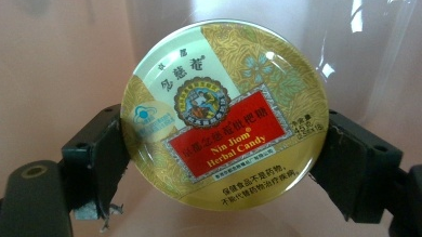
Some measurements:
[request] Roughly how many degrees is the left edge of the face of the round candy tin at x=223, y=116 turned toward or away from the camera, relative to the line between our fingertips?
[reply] Away from the camera by 5°
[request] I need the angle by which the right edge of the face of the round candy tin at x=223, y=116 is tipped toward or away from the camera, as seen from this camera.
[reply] Away from the camera by 3°
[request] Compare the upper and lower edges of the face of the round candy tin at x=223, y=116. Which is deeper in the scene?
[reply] The lower edge
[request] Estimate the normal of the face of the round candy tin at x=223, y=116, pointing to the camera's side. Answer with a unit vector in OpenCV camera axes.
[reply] [-0.01, 0.33, -0.94]
